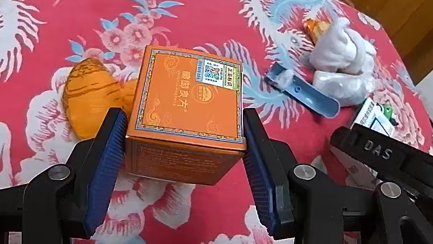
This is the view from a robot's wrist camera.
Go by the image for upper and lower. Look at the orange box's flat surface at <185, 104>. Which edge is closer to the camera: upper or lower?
The lower edge
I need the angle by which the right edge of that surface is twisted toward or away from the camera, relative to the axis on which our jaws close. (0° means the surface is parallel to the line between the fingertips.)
6° away from the camera
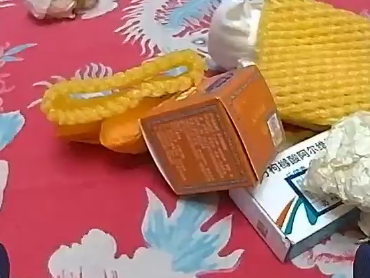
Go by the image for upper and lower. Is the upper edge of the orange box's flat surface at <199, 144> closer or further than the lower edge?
Closer
